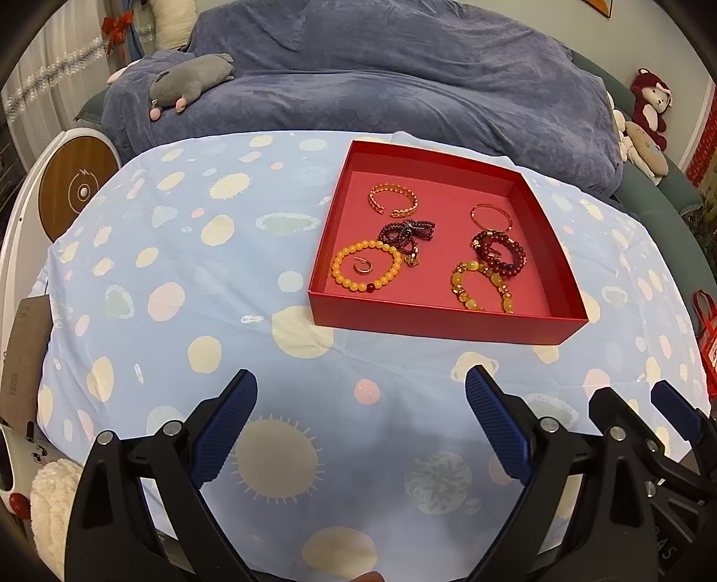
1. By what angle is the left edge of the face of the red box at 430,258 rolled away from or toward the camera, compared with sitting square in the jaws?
toward the camera by 2 deg
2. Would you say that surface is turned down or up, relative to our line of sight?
up
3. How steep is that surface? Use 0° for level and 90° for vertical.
0 deg
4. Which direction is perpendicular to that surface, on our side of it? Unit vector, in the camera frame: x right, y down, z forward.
x=0.05, y=-0.56, z=-0.83
